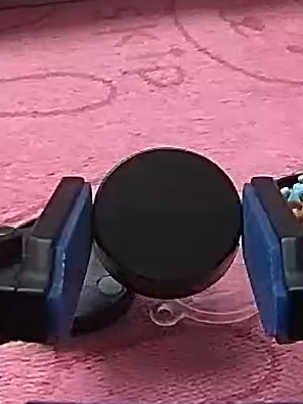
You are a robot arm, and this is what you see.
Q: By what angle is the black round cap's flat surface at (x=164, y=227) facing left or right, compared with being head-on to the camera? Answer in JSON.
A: {"direction": "right", "degrees": 1}
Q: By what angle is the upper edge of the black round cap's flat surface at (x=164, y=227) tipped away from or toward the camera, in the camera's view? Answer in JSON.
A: {"direction": "away", "degrees": 18}
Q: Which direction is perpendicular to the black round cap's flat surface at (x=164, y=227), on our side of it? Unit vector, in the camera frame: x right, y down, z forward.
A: (0.01, -0.34, -0.94)
